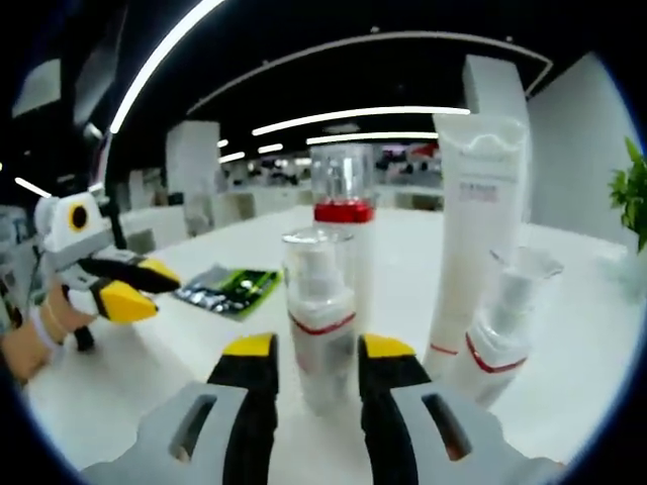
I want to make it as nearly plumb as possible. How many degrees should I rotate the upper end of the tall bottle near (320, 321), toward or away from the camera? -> Turn it 6° toward the camera
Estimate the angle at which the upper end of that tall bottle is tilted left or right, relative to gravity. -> 1° right
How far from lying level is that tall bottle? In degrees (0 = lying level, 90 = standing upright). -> 84°
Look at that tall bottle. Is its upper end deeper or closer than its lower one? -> Closer
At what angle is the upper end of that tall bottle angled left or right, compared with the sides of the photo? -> 2° left
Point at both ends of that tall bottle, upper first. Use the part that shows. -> (318, 227) and (324, 413)
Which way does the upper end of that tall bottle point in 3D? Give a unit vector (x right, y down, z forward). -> (-0.02, -0.98, -0.20)
